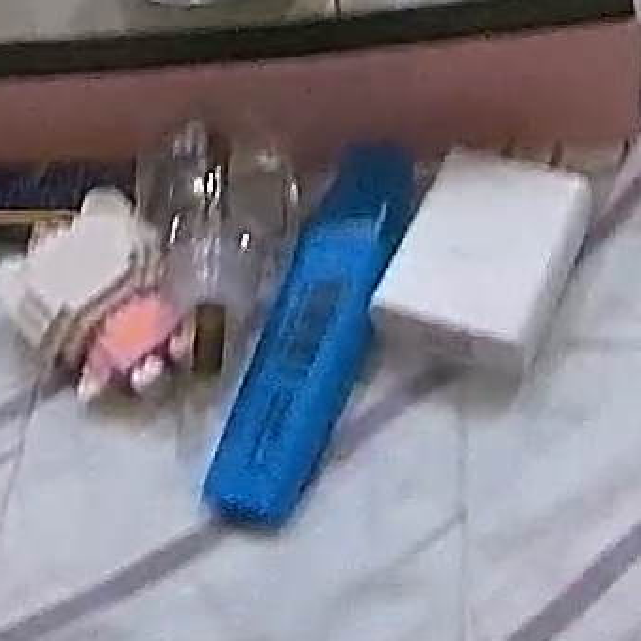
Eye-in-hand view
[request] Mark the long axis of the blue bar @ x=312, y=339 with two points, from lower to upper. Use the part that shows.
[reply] x=236, y=529 and x=383, y=145
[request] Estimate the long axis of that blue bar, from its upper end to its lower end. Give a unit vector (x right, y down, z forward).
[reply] [-0.31, 0.88, -0.36]
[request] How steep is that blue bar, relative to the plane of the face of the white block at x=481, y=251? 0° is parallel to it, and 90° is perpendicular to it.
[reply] 4°.
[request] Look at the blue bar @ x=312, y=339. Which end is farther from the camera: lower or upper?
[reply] The upper end.
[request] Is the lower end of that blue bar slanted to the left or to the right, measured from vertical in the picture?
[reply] To the left.
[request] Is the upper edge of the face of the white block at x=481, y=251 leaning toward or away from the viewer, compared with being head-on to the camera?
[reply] Away from the viewer.
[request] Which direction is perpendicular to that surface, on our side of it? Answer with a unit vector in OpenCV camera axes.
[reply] [-0.13, -0.49, -0.86]
